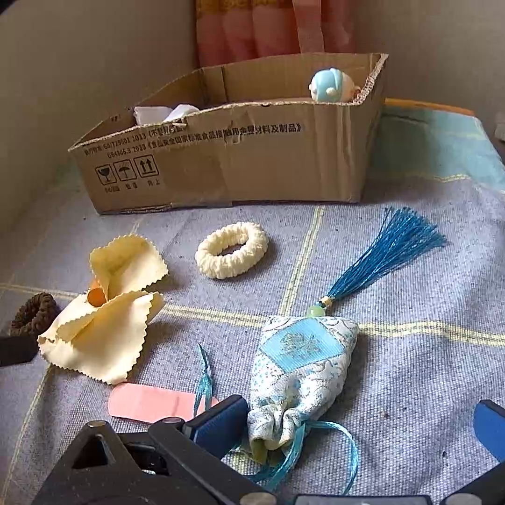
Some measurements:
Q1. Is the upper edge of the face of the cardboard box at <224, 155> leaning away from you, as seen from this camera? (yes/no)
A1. No.

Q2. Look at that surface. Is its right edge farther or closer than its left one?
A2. Closer.

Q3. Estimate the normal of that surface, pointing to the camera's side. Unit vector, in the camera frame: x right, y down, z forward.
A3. x=-0.30, y=0.68, z=-0.67

